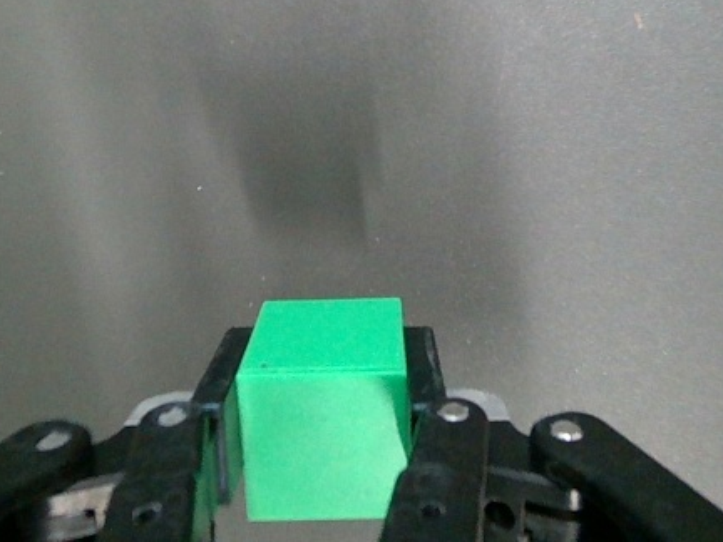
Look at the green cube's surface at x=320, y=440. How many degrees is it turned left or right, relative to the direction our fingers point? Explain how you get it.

Normal (right, down, forward): [0.00, 0.32, -0.95]
Fingers: [0.02, -0.27, 0.96]
Result: Right by 1°.

